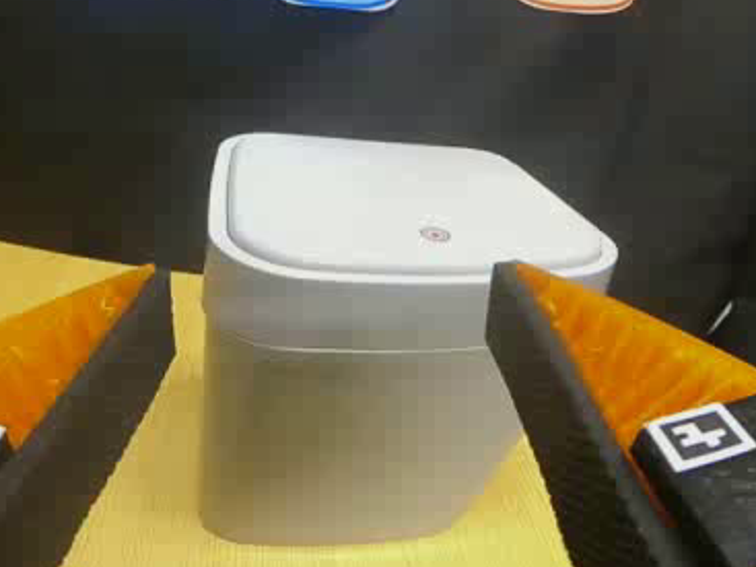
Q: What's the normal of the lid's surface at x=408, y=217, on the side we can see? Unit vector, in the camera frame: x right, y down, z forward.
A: x=0.18, y=-0.84, z=-0.50
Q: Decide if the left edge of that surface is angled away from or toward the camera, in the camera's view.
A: toward
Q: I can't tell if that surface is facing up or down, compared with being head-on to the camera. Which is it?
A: up
